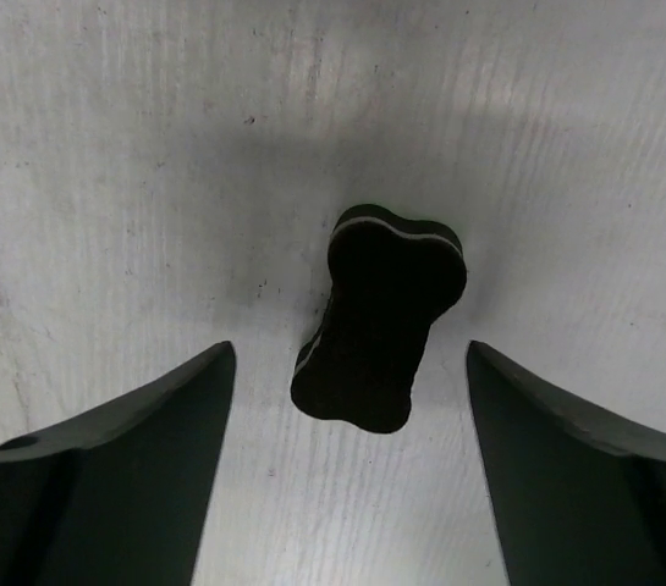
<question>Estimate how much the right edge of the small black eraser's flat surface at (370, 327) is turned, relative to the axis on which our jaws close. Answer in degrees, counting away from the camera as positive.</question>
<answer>-5</answer>
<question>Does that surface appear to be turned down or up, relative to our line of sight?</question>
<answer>down</answer>
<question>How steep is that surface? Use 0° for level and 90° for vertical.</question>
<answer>3°</answer>
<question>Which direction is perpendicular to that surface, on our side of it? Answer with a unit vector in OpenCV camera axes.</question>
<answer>(-0.13, 0.41, -0.90)</answer>
